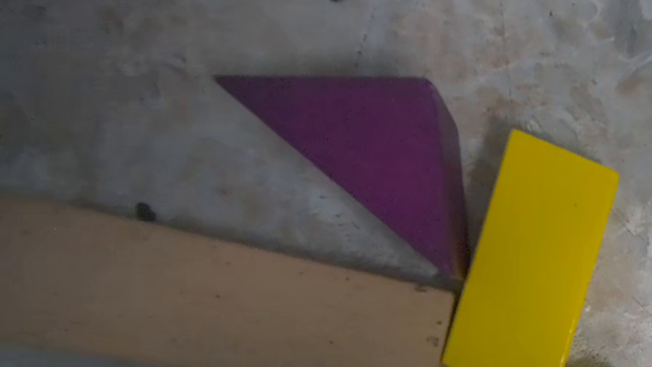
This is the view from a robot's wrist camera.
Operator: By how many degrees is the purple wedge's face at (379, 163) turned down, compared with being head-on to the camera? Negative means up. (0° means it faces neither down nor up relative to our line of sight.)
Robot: -9
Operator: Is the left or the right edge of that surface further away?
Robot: Left.
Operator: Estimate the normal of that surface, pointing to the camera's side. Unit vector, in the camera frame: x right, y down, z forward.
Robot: x=-0.39, y=-0.11, z=-0.92
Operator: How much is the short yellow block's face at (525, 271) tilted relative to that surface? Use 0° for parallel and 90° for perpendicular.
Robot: 4 deg.
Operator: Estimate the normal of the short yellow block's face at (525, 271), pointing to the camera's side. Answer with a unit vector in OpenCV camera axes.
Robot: x=-0.36, y=-0.17, z=-0.92
